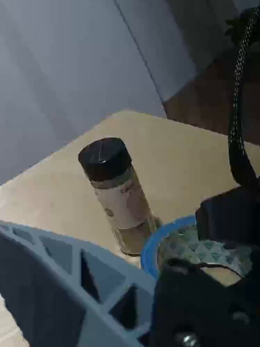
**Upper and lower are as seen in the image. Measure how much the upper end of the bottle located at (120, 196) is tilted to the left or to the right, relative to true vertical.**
1 degree right

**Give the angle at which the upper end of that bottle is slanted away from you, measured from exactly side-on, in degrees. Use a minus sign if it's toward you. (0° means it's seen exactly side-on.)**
-36

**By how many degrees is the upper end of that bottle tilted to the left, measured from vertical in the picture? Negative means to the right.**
22

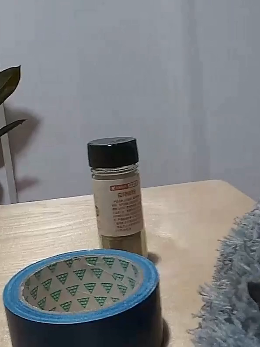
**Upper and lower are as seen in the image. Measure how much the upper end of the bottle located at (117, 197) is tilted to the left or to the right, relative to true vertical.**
0 degrees

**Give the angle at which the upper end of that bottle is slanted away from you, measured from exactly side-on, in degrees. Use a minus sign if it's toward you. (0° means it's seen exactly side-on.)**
-15

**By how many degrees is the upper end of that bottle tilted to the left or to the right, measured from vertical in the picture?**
6 degrees left

